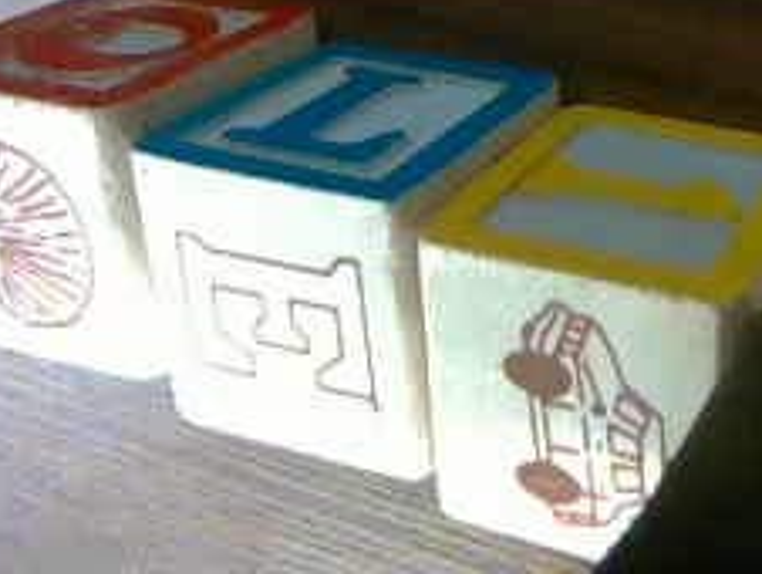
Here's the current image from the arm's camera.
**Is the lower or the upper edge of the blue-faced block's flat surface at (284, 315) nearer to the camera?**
Upper.

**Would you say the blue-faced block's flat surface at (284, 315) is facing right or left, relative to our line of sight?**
Left.

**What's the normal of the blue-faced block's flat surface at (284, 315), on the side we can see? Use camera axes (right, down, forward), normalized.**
x=-0.56, y=0.48, z=-0.68

